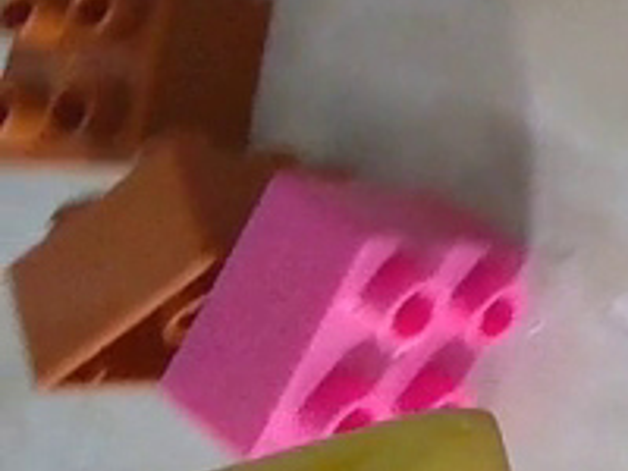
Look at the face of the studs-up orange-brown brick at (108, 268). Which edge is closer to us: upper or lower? the lower edge
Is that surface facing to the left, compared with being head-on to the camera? yes
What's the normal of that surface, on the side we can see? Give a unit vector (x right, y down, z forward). (-0.73, -0.10, -0.68)
